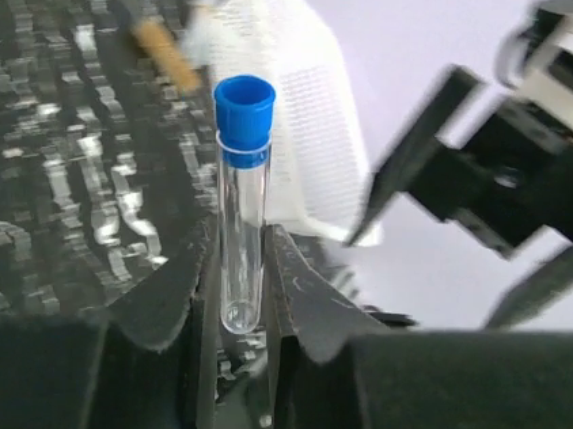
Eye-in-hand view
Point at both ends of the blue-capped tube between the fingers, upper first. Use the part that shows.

<246, 76> and <241, 333>

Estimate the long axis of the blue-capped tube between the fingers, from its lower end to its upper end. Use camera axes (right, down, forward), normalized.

x=0.07, y=-0.62, z=-0.78

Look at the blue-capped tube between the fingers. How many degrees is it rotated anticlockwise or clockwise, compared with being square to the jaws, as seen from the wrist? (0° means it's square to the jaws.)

1 degree clockwise

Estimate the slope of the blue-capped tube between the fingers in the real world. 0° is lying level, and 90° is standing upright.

33 degrees

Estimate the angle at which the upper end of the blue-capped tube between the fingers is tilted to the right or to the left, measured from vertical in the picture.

1 degree right

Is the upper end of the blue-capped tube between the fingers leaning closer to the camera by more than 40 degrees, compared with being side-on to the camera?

yes

